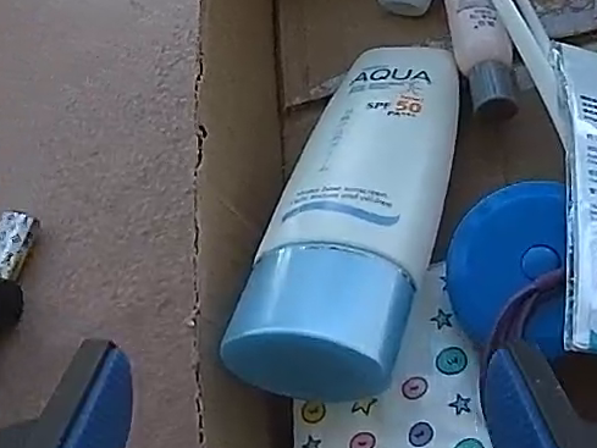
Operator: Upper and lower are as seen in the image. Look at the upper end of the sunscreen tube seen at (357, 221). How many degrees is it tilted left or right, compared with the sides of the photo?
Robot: Right by 18°.
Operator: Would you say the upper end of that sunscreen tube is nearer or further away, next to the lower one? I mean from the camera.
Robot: Further away.
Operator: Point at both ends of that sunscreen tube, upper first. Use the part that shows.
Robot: (415, 40) and (296, 401)
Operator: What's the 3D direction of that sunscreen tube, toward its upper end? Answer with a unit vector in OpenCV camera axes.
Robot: (0.28, -0.69, 0.66)
